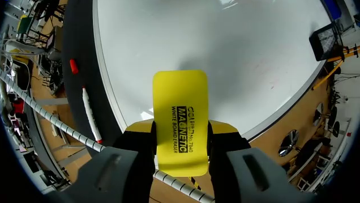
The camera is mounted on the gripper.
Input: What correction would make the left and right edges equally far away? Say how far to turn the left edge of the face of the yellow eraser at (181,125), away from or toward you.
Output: Turn it toward me by 1 degree.
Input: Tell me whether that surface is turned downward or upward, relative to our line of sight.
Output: Downward.
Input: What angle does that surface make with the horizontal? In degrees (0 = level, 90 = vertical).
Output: 6 degrees.
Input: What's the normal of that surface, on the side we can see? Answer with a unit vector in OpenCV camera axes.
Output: [-0.03, 0.07, -1.00]
